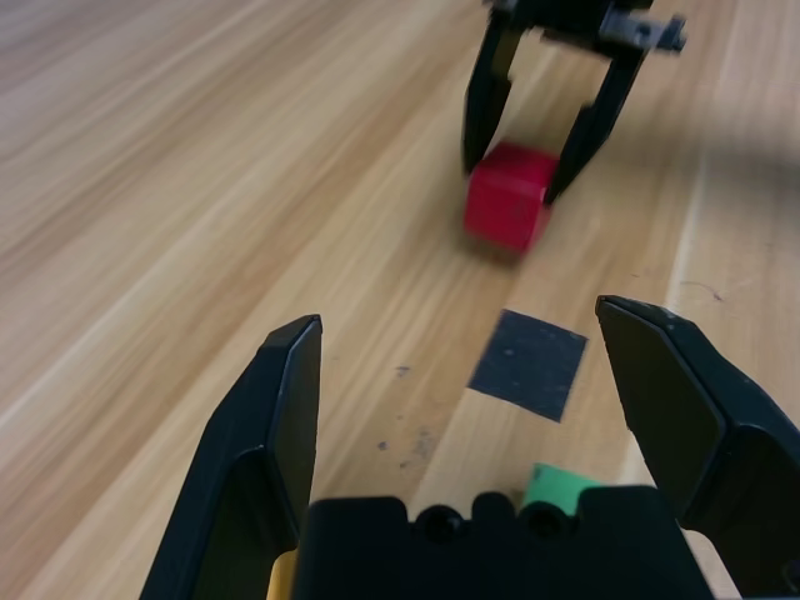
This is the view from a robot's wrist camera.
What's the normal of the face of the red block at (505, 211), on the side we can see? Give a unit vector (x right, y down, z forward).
[-0.55, 0.52, -0.65]
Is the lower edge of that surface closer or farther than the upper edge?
farther
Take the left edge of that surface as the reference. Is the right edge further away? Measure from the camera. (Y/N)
N
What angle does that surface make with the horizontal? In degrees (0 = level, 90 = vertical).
75°
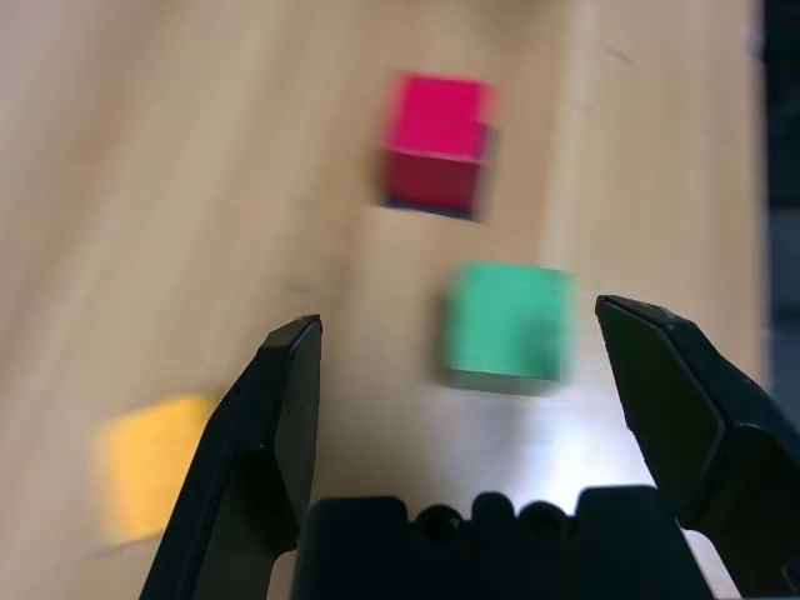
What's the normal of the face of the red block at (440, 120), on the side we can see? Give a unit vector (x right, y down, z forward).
[-0.07, -0.29, -0.96]
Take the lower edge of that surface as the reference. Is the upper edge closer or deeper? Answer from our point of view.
deeper
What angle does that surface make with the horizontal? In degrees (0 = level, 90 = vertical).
4°
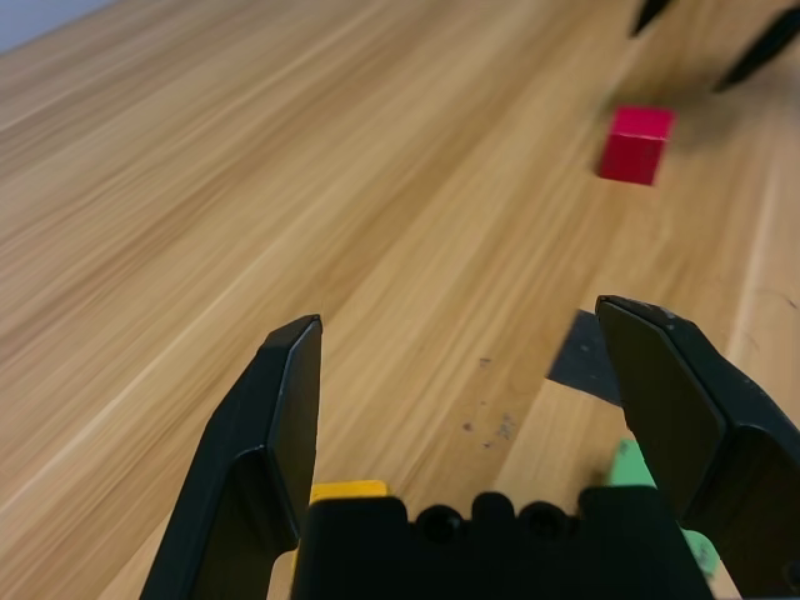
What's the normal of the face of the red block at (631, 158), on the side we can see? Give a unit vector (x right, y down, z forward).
[-0.47, 0.72, -0.50]
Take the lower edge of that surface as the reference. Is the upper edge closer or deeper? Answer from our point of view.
closer
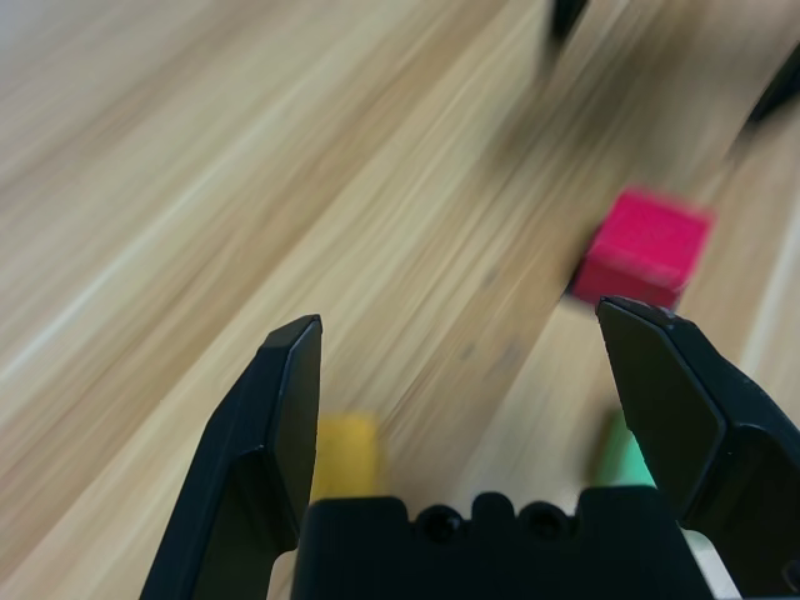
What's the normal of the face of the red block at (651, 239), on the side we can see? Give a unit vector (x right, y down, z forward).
[-0.11, -0.48, -0.87]
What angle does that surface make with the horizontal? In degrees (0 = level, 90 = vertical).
3°
